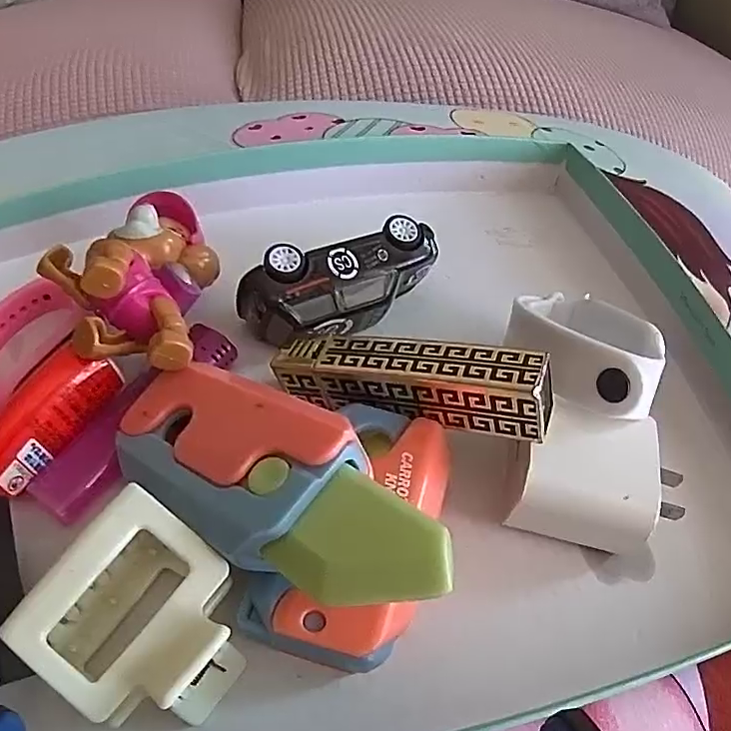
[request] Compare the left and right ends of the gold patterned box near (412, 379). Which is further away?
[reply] left
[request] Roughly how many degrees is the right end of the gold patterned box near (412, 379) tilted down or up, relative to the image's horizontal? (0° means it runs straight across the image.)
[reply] 9° down
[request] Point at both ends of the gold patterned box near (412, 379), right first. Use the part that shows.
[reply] (552, 404) and (271, 361)
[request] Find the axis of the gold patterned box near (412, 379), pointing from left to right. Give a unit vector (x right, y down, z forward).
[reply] x=0.89, y=0.11, z=-0.44
